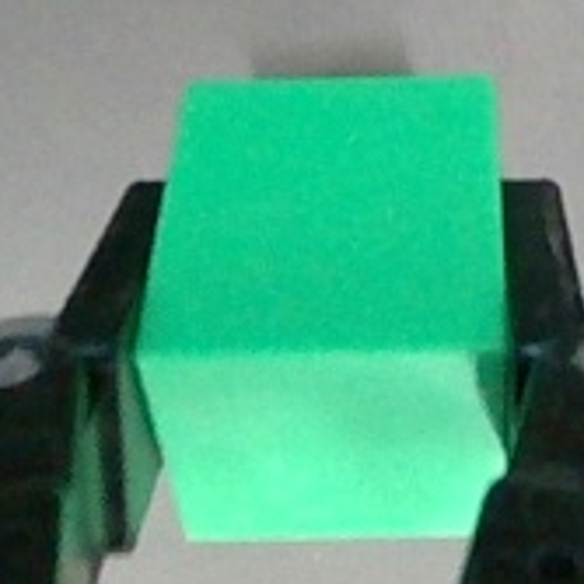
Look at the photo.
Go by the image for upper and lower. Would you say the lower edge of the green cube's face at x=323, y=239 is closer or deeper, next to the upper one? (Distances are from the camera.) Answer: closer
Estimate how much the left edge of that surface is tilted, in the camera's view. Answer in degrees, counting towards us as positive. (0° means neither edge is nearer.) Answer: -3
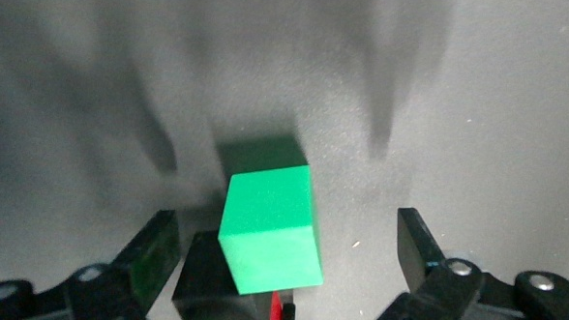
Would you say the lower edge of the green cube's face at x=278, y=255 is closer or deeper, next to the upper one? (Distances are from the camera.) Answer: deeper
